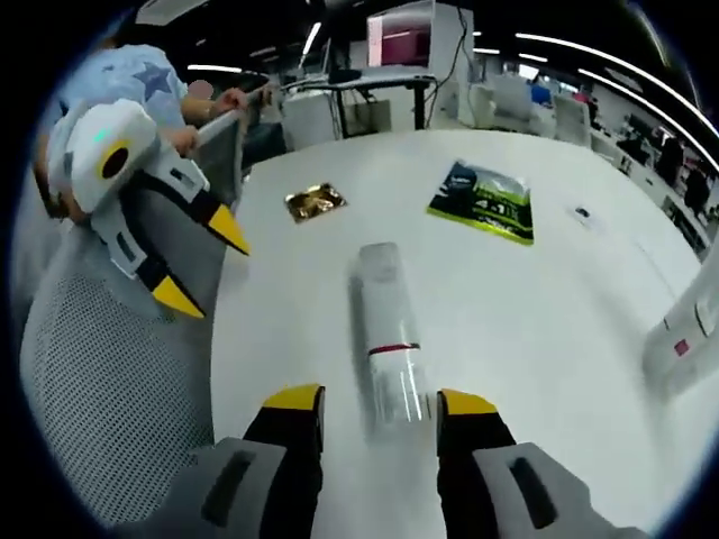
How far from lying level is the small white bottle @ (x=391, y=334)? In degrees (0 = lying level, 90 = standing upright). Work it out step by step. Ends: upper (x=378, y=243); lower (x=403, y=424)
Axis, lower to upper (right, down, forward): [-0.05, -0.76, 0.65]
Up: [-0.11, -0.66, -0.74]
Result: 2 degrees
